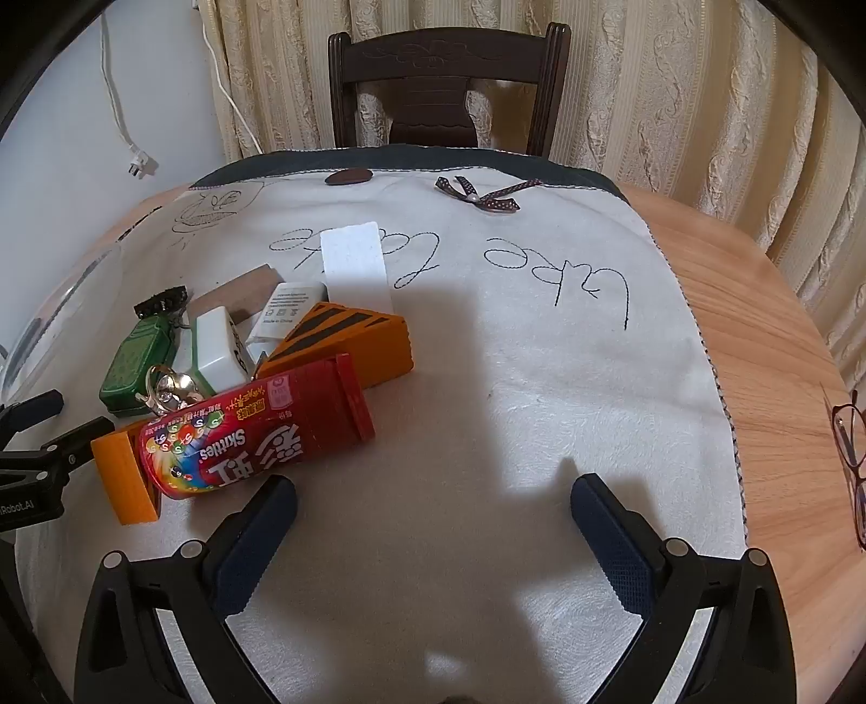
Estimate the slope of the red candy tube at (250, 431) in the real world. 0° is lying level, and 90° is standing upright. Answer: 1 degree
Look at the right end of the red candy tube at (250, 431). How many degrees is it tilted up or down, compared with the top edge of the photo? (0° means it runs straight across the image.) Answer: 21 degrees up
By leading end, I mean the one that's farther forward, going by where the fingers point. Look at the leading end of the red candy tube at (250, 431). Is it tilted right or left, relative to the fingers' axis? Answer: right
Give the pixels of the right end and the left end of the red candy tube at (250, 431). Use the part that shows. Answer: (361, 390) and (143, 472)
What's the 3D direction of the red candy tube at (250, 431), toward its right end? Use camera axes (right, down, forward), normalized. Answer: (0.91, -0.31, 0.26)
